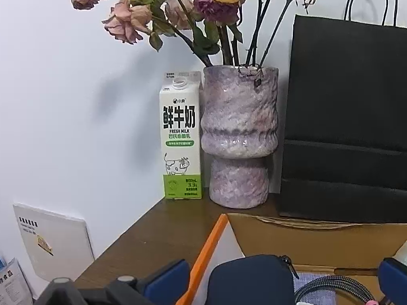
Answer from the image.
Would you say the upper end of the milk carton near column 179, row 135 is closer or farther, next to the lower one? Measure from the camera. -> Closer.
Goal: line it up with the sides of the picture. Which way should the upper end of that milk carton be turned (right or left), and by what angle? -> Turn it right by 2 deg.
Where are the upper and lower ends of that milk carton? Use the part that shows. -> column 179, row 71 and column 183, row 199
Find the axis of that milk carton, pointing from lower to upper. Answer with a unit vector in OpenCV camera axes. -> [-0.03, -0.98, -0.22]
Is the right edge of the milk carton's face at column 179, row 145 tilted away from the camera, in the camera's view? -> Nope.
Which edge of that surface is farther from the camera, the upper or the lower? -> Lower.
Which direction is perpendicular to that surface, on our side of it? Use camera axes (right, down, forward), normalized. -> [-0.12, 0.23, -0.97]
